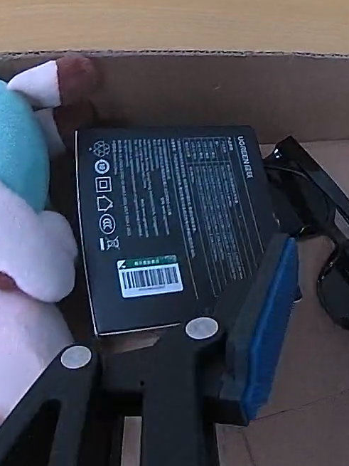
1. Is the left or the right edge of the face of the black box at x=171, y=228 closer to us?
left
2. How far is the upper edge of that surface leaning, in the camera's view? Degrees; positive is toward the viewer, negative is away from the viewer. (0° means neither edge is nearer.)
-20
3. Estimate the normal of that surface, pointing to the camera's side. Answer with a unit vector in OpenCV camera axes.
[0.14, -0.32, -0.94]
